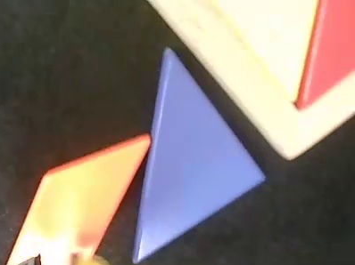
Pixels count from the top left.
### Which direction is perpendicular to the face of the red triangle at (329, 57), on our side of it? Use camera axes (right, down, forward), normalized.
[0.26, 0.12, -0.96]

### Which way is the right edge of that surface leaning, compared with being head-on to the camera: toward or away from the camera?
Away from the camera.

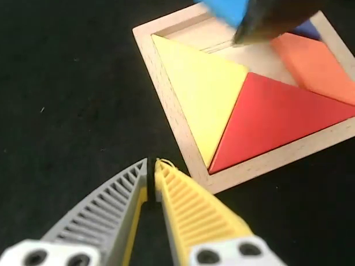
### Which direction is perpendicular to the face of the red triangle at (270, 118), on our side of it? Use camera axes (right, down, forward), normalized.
[-0.03, -0.25, -0.97]

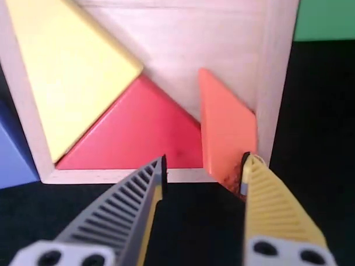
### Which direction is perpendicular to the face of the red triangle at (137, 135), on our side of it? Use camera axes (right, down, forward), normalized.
[-0.05, 0.50, -0.87]

